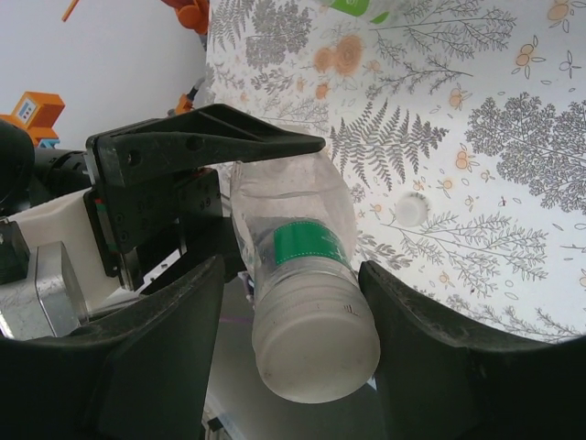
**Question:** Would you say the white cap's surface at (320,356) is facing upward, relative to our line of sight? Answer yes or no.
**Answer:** no

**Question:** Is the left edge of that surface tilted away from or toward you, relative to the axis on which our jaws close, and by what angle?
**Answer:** 4 deg toward me

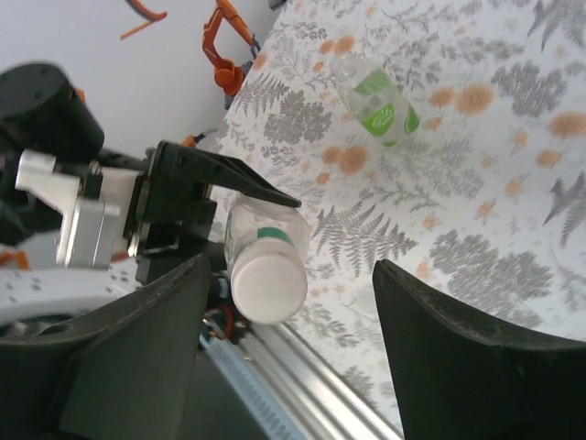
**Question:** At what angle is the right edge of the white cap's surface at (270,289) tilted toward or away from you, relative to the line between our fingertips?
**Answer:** 4 deg away from me

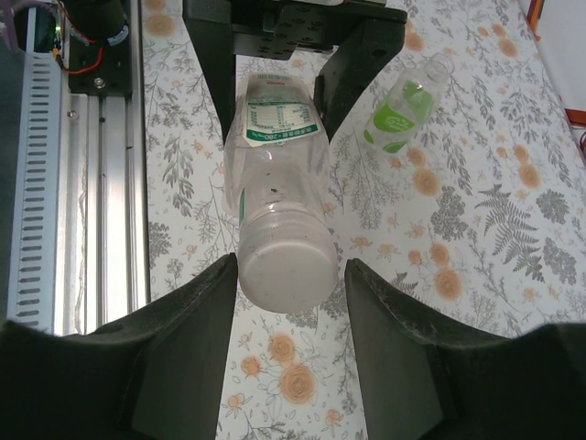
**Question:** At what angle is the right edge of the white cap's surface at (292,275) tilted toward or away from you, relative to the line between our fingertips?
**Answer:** 6 deg away from me

